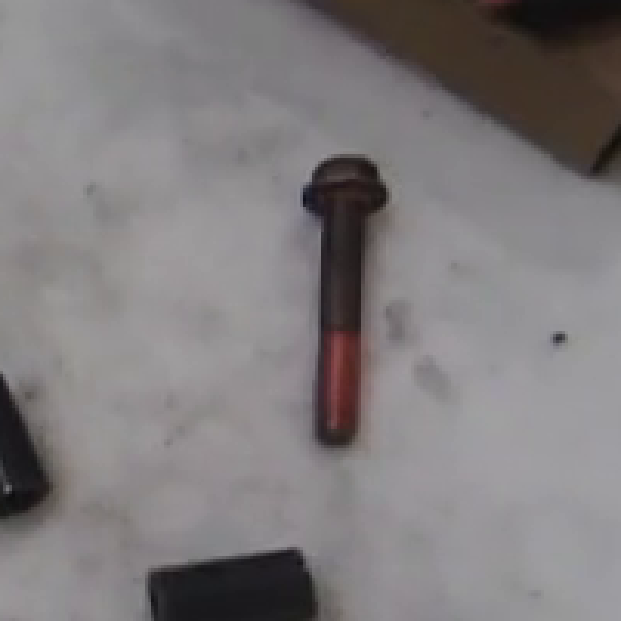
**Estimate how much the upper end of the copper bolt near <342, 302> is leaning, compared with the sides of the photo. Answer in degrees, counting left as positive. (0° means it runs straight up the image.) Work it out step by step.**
Ends: upper <347, 155>; lower <337, 446>
Result: -2

